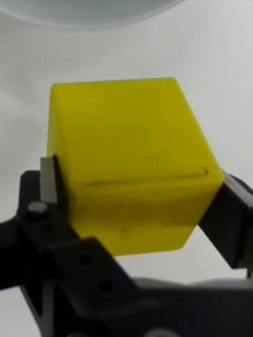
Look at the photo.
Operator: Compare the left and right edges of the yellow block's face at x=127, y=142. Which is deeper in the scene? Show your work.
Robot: Normal (right, down, forward): [0.16, -0.62, -0.77]
Result: Right.
